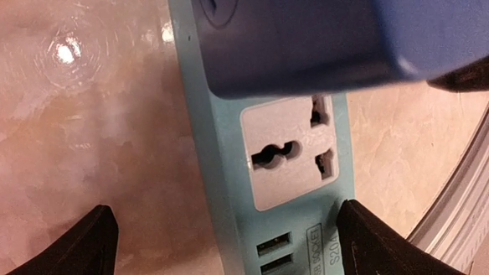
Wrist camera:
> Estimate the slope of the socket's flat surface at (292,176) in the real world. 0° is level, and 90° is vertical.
2°.
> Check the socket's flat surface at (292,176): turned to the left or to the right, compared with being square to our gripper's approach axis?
Right.
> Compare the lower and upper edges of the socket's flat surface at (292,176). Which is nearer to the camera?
Upper.
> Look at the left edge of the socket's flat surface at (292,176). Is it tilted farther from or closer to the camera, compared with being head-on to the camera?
Closer.
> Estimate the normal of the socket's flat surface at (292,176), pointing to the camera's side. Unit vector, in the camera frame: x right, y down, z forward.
[0.38, 0.18, -0.91]
